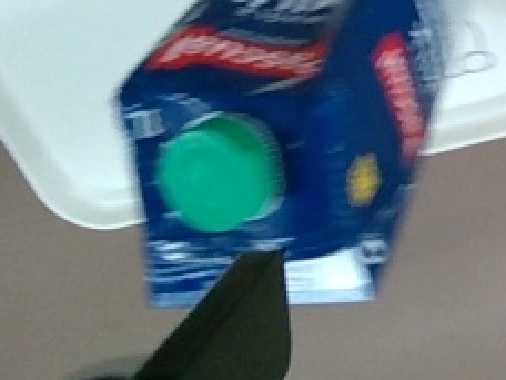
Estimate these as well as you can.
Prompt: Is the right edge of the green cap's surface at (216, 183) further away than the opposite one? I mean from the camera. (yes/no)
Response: No.

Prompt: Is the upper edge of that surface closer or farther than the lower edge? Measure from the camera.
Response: Closer.

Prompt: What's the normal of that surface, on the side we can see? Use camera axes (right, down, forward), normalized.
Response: x=-0.44, y=0.38, z=-0.81

